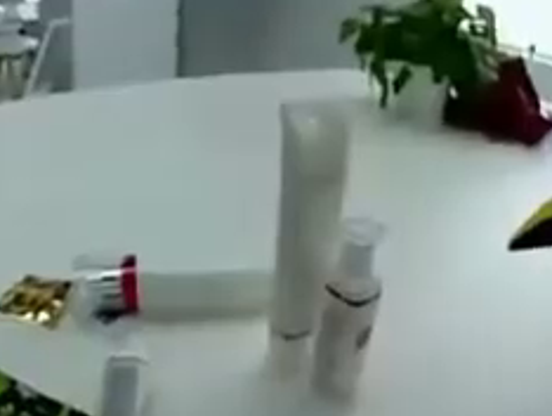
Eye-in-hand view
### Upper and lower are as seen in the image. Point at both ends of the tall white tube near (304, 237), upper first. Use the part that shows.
(322, 102) and (284, 372)

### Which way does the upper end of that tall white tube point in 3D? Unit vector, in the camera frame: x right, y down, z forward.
[0.10, -0.92, -0.37]

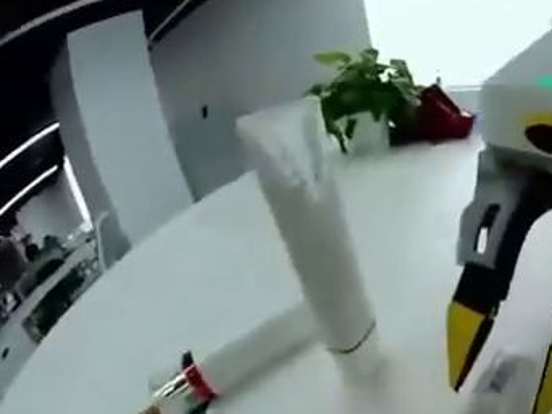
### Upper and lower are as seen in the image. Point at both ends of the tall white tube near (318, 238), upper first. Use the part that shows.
(278, 103) and (365, 373)

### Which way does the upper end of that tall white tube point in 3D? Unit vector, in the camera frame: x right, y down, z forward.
[-0.35, -0.91, -0.21]

